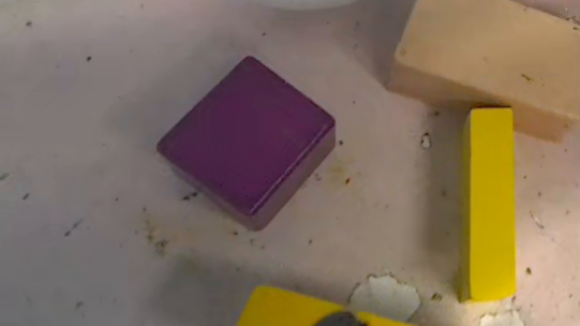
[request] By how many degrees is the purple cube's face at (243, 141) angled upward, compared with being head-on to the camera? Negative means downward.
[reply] 10
